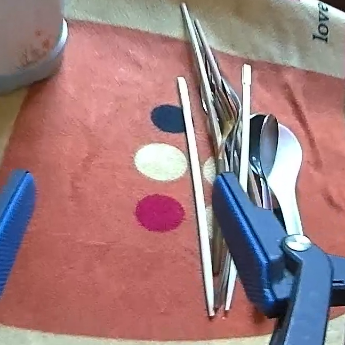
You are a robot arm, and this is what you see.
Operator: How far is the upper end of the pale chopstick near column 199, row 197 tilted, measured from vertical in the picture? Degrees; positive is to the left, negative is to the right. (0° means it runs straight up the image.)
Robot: 7
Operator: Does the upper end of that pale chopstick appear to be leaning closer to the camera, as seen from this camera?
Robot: No
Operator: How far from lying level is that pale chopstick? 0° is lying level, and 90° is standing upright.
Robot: 1°
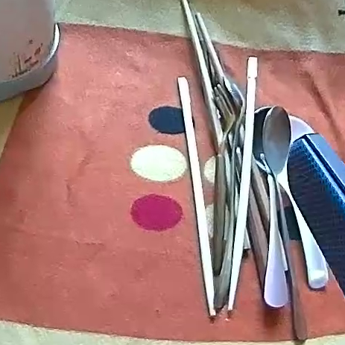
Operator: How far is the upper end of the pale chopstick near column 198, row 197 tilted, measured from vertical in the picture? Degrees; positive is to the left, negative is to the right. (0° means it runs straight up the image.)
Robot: 7
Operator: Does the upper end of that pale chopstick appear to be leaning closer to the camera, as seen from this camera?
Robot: No
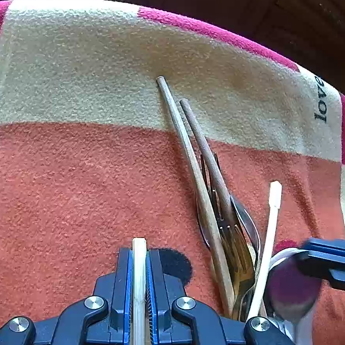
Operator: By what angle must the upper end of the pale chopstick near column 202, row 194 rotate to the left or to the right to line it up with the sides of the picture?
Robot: Turn it right by 17°
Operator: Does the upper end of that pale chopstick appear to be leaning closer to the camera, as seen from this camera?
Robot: No
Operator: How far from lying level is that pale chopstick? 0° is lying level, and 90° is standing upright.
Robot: 6°
